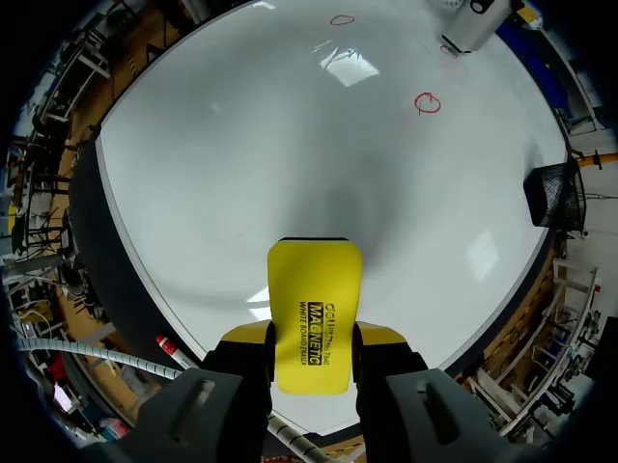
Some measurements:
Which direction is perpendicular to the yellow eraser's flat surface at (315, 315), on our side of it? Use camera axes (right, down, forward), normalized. [-0.06, 0.06, -1.00]
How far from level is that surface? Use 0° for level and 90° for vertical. 2 degrees.
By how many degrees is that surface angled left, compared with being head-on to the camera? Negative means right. 2
